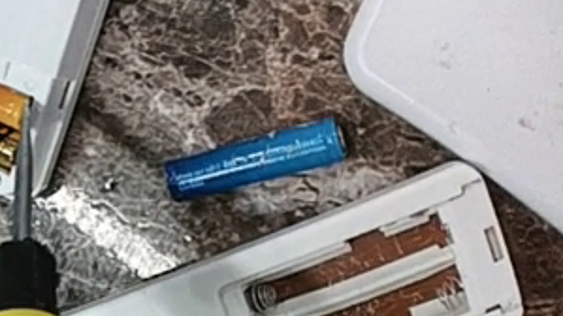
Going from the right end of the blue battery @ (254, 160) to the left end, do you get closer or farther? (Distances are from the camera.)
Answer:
farther
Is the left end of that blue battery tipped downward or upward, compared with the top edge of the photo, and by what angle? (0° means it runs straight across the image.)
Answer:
15° downward
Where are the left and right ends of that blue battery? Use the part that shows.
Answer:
(167, 184) and (342, 136)
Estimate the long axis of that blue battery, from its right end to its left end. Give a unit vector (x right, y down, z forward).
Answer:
x=-0.95, y=0.26, z=0.15
